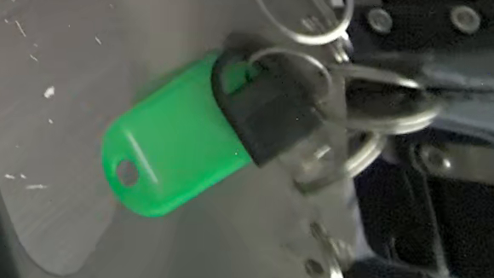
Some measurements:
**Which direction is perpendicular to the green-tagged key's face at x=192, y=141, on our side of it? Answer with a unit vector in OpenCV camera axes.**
x=-0.06, y=0.30, z=-0.95

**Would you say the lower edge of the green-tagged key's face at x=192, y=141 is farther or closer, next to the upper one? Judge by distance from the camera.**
Farther.

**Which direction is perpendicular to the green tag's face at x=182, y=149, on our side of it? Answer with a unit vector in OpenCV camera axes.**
x=-0.06, y=0.29, z=-0.95

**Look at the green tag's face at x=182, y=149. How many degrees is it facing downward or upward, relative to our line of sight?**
18 deg downward.

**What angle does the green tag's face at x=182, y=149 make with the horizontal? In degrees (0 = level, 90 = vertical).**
61 deg.

